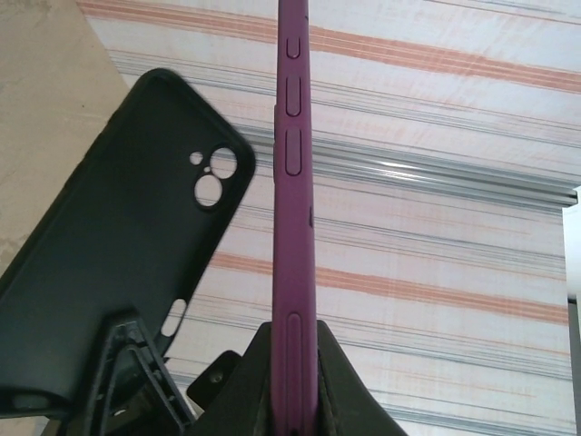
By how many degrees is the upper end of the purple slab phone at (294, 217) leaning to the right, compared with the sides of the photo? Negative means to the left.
0

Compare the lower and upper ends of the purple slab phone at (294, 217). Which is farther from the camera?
The upper end.

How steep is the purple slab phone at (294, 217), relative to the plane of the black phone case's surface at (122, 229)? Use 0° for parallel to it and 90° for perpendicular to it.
19°.

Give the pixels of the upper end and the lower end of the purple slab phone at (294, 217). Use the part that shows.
(294, 0) and (294, 435)

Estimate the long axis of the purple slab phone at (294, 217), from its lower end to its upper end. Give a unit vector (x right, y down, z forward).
(0.00, -0.96, 0.27)

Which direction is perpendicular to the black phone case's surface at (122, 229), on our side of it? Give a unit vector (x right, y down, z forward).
(0.77, 0.17, -0.62)

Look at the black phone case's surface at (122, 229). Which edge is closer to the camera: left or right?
The left edge.

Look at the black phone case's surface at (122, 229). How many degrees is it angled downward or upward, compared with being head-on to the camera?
13° downward.

